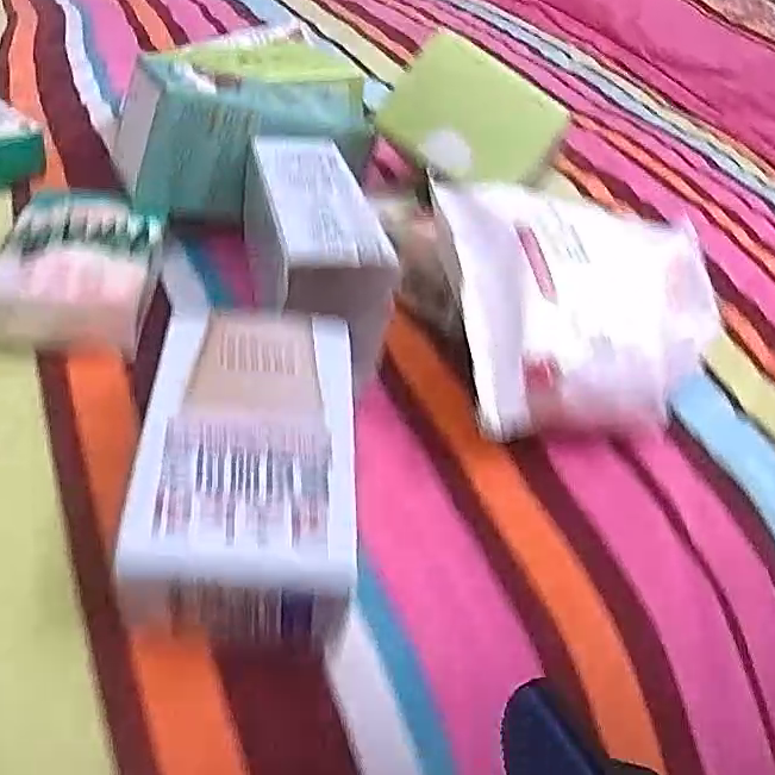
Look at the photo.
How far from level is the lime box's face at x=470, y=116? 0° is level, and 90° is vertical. 57 degrees.
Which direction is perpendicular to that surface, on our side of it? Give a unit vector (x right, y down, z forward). (-0.21, 0.06, -0.98)
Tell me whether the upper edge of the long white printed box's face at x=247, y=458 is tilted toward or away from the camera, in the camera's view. Away from the camera.
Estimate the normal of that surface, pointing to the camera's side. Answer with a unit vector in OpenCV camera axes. (0.18, -0.73, -0.66)
